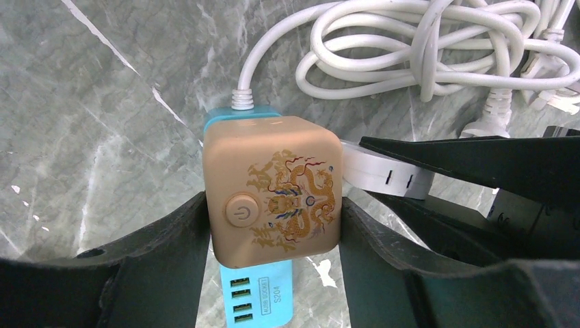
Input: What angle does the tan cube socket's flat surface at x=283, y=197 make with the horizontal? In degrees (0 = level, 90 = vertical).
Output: 5°
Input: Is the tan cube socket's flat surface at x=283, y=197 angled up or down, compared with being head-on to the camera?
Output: Down
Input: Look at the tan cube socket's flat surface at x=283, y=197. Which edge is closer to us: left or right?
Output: The left edge
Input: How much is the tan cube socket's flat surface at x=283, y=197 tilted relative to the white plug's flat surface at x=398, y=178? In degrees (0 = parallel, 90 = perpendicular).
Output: 6°
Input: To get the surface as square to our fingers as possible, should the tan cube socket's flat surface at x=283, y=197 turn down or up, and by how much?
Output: Turn it 37° down
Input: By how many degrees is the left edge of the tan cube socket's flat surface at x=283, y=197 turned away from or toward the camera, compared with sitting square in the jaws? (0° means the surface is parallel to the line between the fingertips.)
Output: 12° toward the camera
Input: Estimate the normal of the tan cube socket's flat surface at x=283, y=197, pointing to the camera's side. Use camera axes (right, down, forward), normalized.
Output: x=0.21, y=0.24, z=-0.95
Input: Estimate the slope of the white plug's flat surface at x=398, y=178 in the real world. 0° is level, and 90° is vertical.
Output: 3°
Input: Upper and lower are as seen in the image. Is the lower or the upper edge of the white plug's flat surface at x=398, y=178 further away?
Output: The lower edge
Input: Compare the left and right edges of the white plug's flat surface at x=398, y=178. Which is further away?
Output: The right edge
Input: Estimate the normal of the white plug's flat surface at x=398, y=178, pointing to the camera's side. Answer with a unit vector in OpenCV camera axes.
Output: x=0.29, y=0.28, z=-0.91
